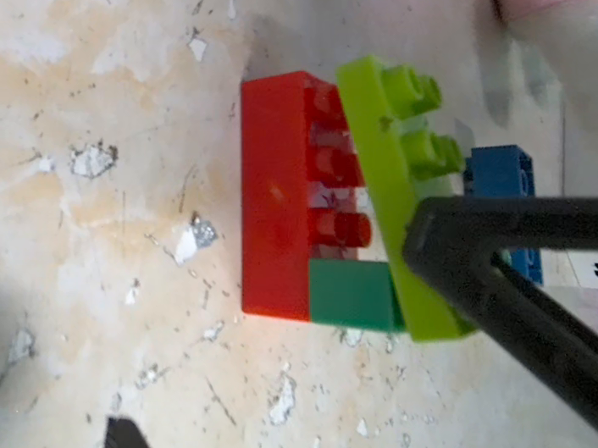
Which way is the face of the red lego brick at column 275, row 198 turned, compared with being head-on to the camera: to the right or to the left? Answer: to the left
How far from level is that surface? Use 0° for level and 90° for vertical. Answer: 90°
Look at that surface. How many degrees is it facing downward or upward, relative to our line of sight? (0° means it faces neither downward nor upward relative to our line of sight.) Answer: 7° upward
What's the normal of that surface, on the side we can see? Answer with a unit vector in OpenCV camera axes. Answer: [-0.45, -0.07, -0.89]
